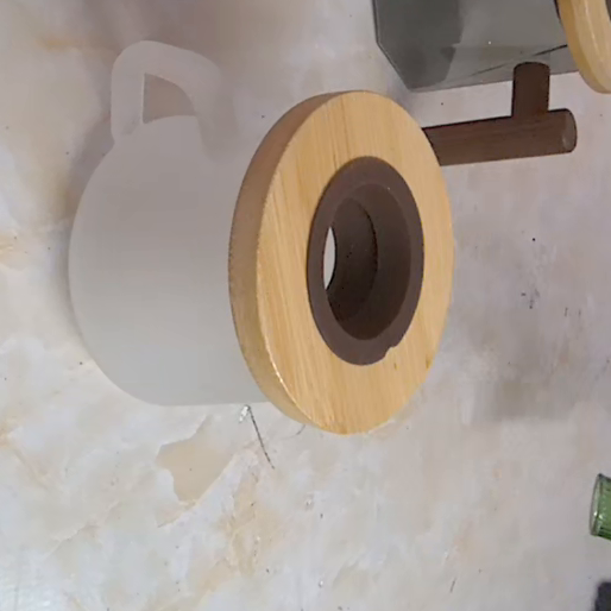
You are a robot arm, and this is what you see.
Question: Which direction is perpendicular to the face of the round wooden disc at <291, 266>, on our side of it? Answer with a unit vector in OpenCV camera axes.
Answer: (0.75, 0.09, -0.65)

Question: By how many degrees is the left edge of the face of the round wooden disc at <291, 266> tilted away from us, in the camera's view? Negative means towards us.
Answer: -48

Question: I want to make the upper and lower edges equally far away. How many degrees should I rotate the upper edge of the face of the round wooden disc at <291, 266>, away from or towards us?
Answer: Turn it away from us by 5°

